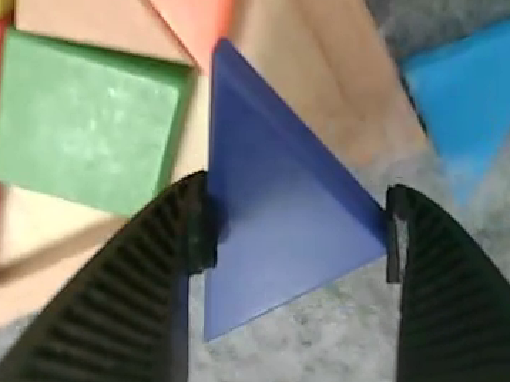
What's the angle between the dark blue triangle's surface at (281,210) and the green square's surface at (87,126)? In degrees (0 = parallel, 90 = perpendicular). 2°
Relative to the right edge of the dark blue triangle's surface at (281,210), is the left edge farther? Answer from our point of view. yes
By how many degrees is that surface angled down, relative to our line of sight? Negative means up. 35
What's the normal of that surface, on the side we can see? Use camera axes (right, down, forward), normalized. [-0.18, 0.54, -0.82]
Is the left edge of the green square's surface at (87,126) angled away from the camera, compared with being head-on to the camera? yes
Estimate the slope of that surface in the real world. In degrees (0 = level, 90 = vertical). 3°
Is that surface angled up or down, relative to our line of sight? down
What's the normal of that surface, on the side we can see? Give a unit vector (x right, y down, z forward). [-0.15, 0.54, -0.83]
